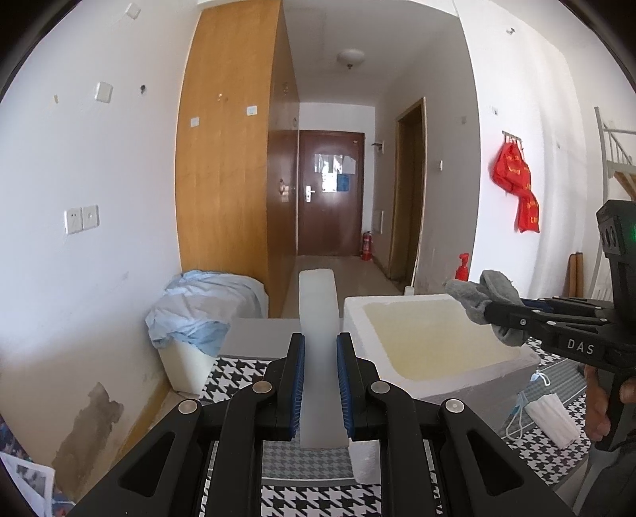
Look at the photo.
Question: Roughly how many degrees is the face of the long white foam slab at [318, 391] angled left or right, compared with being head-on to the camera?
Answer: 6 degrees left.

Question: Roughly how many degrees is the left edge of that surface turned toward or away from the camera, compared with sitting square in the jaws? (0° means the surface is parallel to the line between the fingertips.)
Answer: 7 degrees away.

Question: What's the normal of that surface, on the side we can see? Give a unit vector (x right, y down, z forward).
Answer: (-0.11, -0.62, -0.78)

